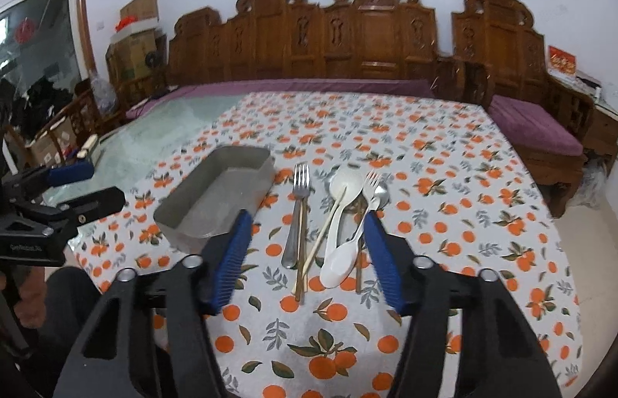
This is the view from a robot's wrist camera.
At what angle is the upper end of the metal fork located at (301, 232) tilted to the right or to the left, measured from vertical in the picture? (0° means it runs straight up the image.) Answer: 1 degree to the right
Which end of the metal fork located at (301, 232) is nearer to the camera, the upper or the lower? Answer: the lower end
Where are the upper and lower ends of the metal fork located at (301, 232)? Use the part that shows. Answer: (303, 163) and (300, 301)
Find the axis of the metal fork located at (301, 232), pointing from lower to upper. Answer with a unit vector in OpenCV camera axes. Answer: [-0.01, -0.68, 0.73]
